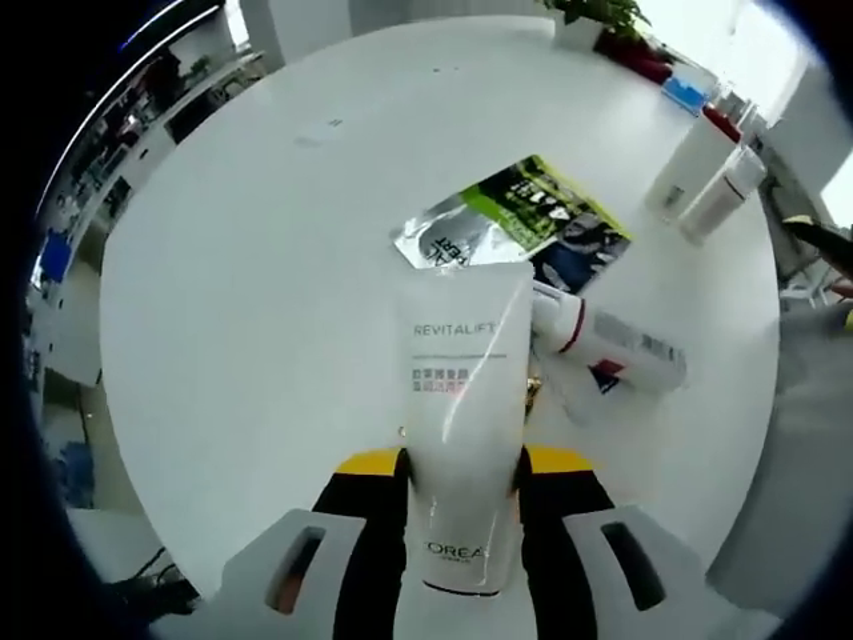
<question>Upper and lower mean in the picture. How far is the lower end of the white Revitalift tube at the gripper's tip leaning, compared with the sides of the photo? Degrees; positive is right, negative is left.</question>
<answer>-2</answer>
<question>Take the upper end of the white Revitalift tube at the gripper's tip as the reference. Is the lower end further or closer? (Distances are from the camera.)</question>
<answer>Further</answer>
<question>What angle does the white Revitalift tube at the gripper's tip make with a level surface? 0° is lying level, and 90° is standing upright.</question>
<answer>28 degrees</answer>
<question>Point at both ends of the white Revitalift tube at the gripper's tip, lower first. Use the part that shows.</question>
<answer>(456, 593) and (469, 259)</answer>
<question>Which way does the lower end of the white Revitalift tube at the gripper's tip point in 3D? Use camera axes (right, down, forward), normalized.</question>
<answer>[0.00, 0.99, 0.14]</answer>
